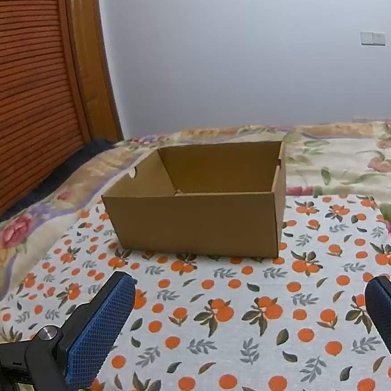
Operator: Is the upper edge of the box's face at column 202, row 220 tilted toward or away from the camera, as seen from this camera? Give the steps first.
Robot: Normal (right, down, forward): x=-0.31, y=0.52, z=-0.79
Result: toward
